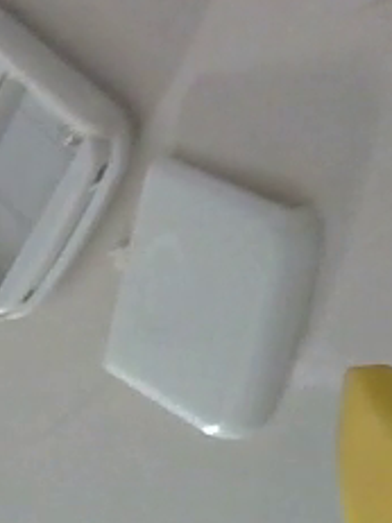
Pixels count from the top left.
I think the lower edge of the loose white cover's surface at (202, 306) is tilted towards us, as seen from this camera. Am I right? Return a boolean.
False
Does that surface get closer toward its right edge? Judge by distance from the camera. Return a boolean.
True
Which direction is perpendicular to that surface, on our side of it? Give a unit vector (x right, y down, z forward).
(-0.50, 0.26, -0.82)
